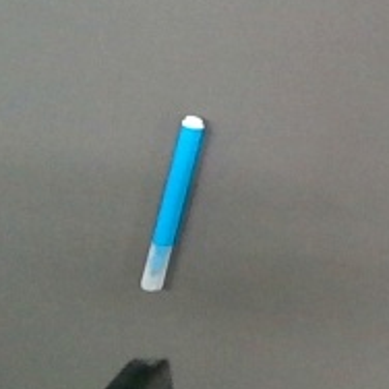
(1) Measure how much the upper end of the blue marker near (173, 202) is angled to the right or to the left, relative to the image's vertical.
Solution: to the right by 15 degrees
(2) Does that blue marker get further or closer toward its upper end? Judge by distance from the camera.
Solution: closer
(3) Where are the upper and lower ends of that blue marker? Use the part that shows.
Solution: (195, 116) and (150, 291)
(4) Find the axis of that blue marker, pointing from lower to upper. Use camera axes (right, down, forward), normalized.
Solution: x=0.22, y=-0.91, z=-0.36
